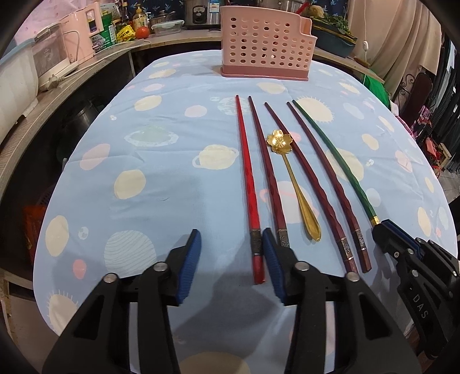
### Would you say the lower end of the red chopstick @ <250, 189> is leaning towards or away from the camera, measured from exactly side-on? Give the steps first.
Ends: lower <260, 284>; upper <236, 95>
Axis, upper to lower (right, down, forward): [0.04, 0.84, -0.54]
Result: towards

